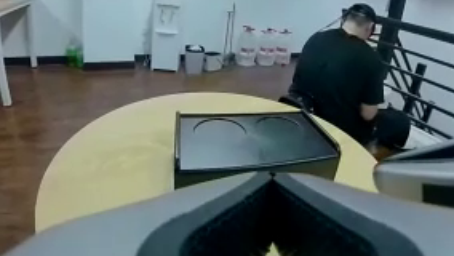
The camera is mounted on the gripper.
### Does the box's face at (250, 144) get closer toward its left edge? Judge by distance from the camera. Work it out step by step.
Normal (right, down, forward): [0.09, -0.83, -0.55]
Result: Yes

